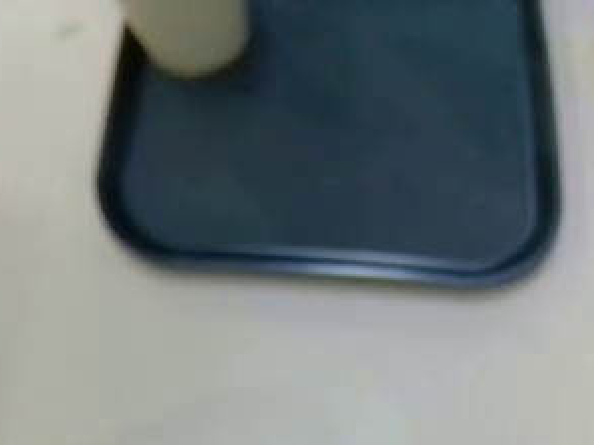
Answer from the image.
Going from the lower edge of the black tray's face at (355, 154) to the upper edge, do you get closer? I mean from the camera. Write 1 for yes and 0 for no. 0
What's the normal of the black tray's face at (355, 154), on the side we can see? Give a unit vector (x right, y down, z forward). x=-0.07, y=-0.40, z=-0.91
